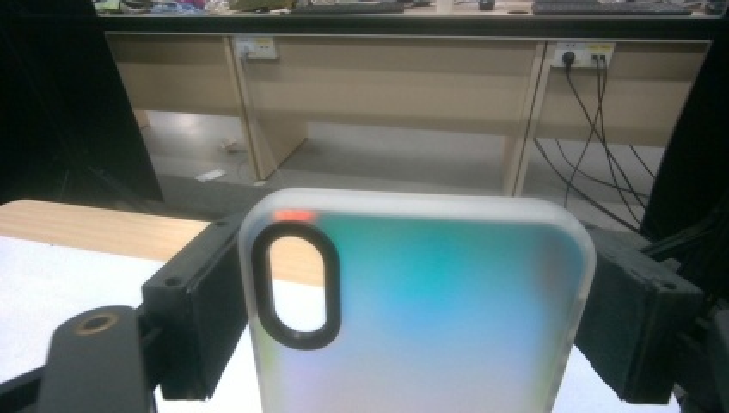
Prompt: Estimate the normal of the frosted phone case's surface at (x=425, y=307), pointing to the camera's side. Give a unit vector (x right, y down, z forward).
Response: [-0.05, 0.35, -0.94]

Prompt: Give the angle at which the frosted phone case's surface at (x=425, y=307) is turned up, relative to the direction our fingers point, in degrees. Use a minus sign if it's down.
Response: -3

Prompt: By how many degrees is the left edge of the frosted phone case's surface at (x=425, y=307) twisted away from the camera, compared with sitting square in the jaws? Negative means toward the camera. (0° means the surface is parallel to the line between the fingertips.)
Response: 3

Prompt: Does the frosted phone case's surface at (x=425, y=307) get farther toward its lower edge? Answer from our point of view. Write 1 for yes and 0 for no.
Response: 1

